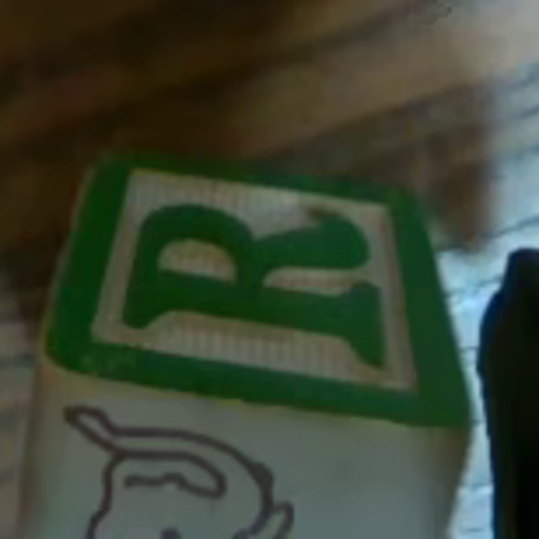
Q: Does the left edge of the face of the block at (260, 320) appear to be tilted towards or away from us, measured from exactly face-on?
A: Towards us.
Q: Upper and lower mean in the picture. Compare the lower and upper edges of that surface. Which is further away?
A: The upper edge.
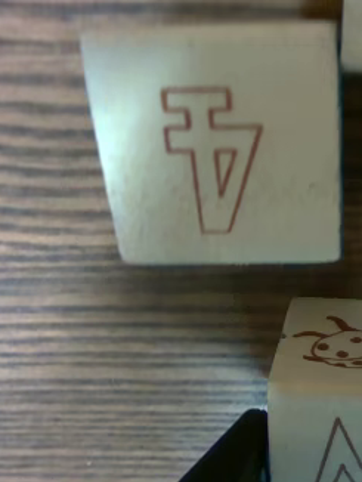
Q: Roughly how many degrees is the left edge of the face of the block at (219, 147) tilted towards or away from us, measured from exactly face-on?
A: 15° away from us.
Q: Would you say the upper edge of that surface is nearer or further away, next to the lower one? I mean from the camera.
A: Nearer.
